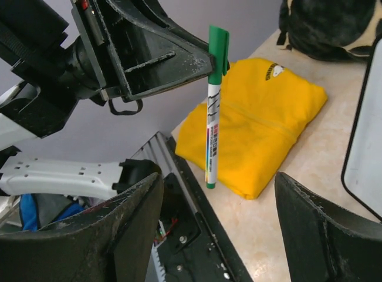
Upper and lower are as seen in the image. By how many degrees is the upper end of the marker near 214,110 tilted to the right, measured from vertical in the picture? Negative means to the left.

4

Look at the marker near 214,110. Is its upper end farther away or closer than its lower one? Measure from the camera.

closer

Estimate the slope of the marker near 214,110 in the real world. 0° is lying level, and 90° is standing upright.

45 degrees

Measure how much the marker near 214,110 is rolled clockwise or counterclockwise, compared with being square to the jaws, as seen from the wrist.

5 degrees CW

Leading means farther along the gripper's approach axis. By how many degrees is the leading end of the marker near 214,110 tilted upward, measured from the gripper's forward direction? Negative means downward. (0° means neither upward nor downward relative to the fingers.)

66

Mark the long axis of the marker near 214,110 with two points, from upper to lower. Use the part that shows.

220,26 and 208,188

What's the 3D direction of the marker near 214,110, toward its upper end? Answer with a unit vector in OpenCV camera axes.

(0.03, -0.90, -0.44)

